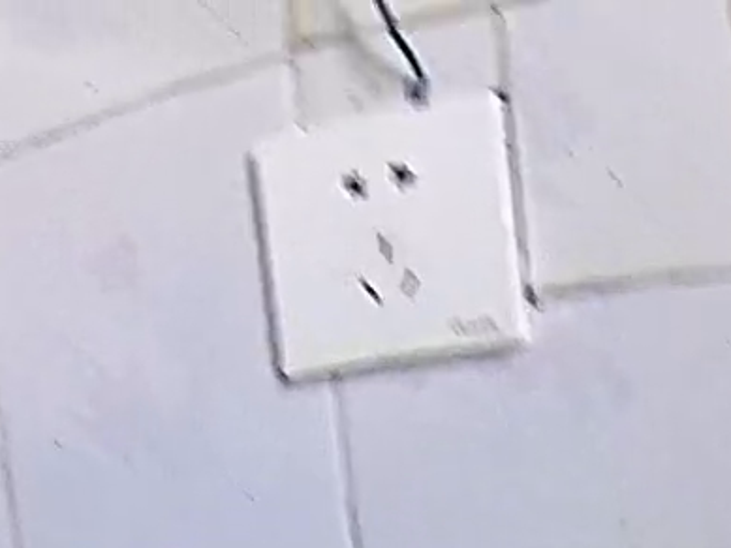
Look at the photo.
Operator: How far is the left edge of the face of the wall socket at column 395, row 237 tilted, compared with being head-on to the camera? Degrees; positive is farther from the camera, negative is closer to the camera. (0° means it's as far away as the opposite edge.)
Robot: 27
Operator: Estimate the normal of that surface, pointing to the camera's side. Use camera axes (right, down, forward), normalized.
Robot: [-0.46, -0.08, -0.88]
